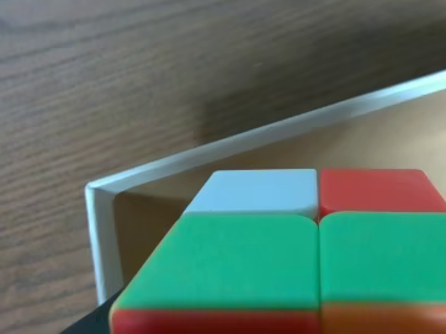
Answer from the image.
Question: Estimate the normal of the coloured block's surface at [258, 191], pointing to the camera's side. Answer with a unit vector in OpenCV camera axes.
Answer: x=-0.07, y=-0.92, z=-0.38

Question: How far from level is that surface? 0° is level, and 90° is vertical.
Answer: 57 deg

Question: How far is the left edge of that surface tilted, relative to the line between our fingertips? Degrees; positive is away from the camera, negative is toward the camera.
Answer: 0

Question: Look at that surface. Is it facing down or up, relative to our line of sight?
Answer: up

